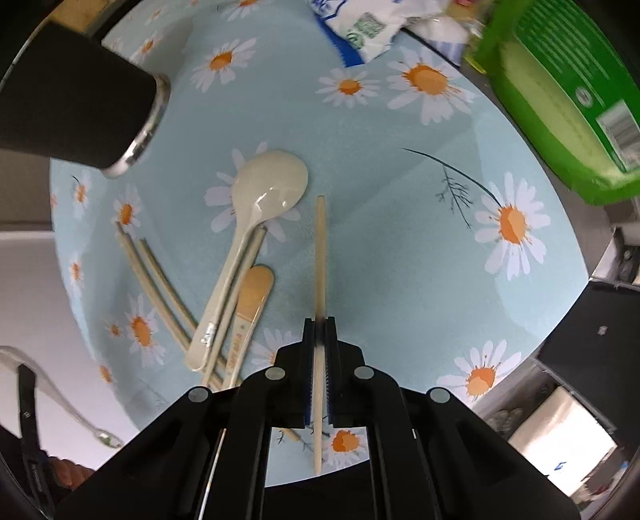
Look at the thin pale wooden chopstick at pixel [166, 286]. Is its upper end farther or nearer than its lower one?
Farther.
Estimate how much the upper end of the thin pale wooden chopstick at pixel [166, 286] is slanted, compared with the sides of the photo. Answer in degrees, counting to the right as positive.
-32
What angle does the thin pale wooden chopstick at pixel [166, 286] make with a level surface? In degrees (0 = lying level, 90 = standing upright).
1°.
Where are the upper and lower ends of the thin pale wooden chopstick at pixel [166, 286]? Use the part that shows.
[139, 239] and [197, 332]
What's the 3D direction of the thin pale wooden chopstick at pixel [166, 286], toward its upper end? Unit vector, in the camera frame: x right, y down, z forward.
[-0.67, -0.73, 0.11]
